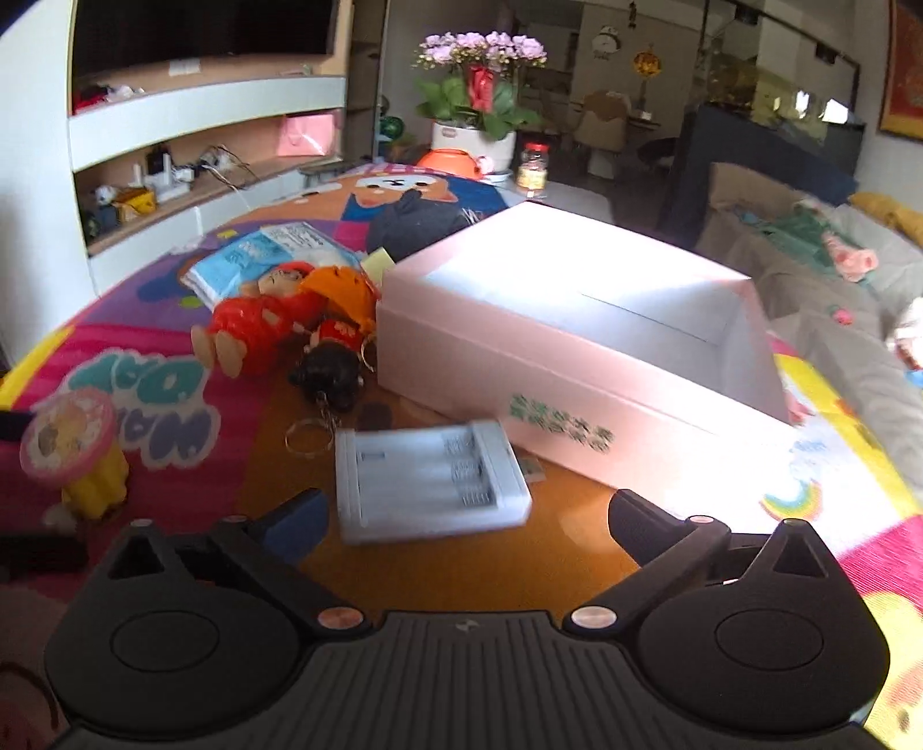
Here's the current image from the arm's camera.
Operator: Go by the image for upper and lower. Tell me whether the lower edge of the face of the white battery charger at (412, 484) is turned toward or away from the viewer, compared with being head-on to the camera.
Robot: Toward.
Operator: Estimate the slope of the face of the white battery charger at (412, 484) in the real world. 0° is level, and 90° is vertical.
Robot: 1 degree.
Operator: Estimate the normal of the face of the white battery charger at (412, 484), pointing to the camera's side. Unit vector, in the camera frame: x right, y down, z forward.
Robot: [0.11, -0.77, -0.62]
